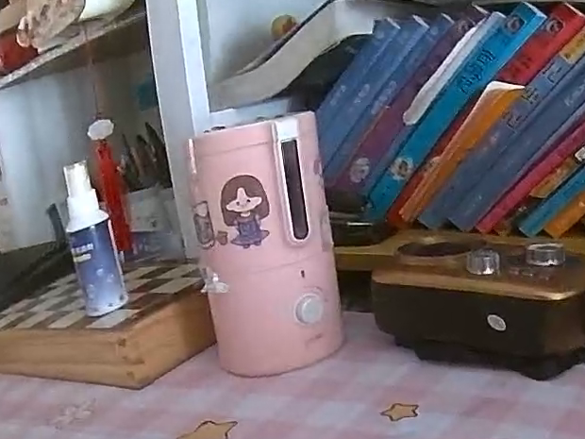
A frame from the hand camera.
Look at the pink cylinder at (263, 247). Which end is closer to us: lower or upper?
The upper end
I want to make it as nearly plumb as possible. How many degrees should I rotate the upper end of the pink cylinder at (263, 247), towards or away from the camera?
0°
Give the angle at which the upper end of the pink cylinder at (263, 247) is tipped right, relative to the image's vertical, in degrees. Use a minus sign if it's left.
-8
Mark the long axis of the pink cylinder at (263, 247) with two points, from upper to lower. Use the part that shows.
(249, 122) and (282, 372)
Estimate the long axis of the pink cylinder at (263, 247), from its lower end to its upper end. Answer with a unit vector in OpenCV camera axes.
x=-0.14, y=-0.97, z=-0.18
